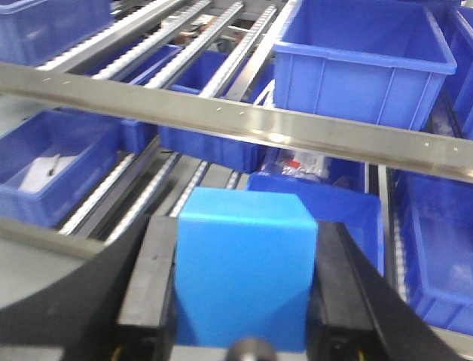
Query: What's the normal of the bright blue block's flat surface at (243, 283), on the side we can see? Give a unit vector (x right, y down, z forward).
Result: [0.00, 0.37, -0.93]
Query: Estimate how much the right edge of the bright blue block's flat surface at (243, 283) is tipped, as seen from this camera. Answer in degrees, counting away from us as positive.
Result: 1
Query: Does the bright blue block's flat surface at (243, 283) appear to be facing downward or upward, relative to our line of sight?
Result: downward
